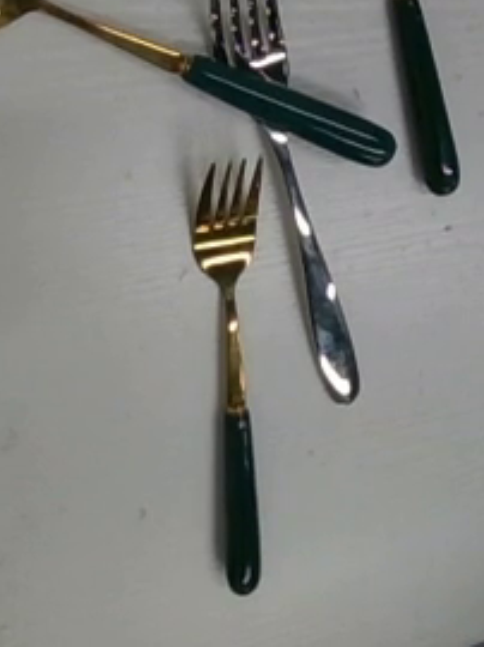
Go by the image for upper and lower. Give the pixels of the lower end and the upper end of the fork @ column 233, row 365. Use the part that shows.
column 245, row 593 and column 222, row 162
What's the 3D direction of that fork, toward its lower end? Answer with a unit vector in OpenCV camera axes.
[0.05, 0.89, 0.45]
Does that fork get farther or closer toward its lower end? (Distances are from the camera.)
Farther.
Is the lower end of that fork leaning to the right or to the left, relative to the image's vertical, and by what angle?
To the right by 3°.
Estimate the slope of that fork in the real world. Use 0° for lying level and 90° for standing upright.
2°.
